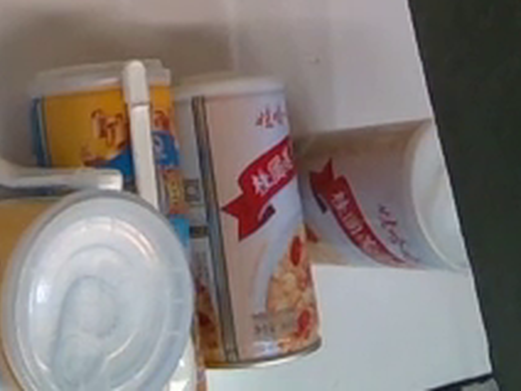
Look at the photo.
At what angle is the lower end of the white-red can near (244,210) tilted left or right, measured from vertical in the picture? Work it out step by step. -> Ends: lower (267,362); upper (224,73)
Result: 9 degrees right
